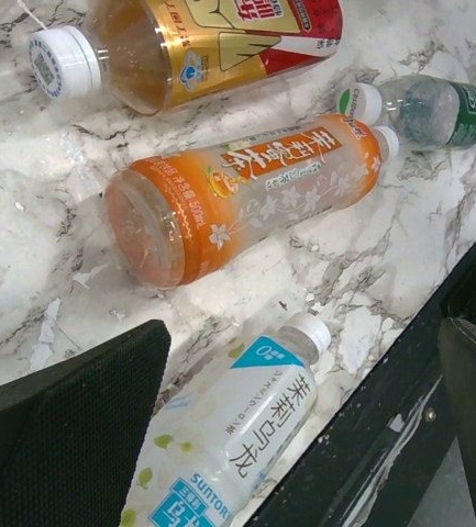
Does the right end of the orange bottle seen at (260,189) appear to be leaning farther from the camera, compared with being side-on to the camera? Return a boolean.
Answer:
true
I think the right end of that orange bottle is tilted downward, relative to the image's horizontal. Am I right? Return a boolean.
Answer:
false
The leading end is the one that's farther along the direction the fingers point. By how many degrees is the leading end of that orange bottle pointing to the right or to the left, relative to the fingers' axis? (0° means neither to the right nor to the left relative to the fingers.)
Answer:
41 degrees to the right
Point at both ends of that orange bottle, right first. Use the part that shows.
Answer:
(397,137) and (117,243)
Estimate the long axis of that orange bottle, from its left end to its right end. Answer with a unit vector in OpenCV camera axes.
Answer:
(0.74, -0.38, 0.56)
